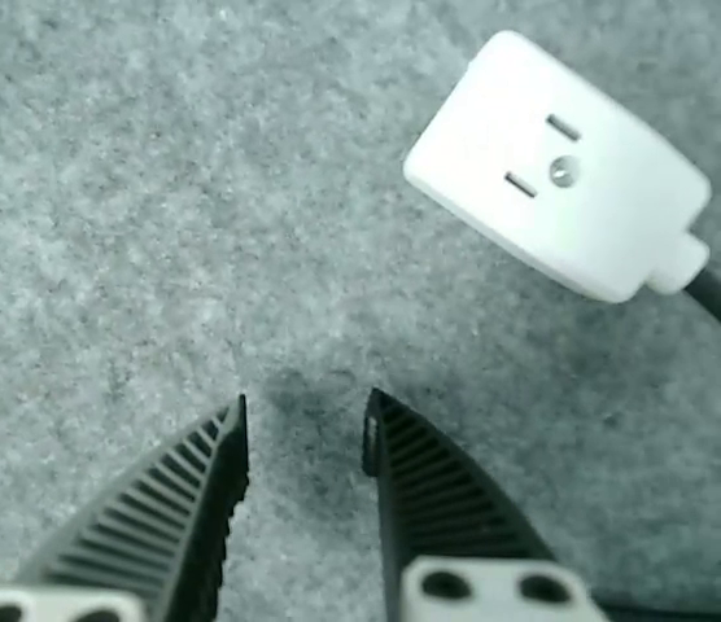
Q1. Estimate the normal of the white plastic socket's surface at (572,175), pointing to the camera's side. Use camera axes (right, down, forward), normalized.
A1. x=0.04, y=0.13, z=-0.99

